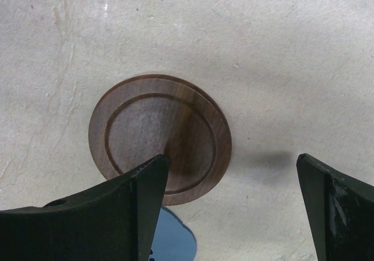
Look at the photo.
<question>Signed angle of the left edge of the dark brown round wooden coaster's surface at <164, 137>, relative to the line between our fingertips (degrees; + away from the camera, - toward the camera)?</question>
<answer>-1</answer>
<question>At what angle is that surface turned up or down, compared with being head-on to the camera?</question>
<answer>22° down</answer>
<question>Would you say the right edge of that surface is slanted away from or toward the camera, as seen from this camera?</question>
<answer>Toward</answer>
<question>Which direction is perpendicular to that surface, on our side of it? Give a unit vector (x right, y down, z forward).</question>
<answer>x=-0.16, y=0.33, z=-0.93</answer>
